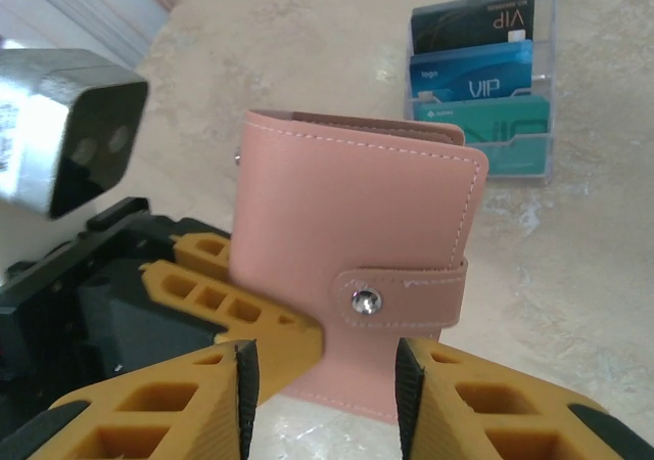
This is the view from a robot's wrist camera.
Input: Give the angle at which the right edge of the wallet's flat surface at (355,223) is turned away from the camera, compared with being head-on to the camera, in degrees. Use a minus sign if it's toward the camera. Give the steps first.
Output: Normal (right, down, forward): [-0.18, 0.36, -0.92]
Result: -7
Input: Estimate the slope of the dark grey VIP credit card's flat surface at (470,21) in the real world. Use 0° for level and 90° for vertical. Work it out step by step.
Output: Normal (right, down, forward): [-0.38, 0.55, -0.74]
Up: [-0.39, -0.28, -0.88]
Result: 50 deg
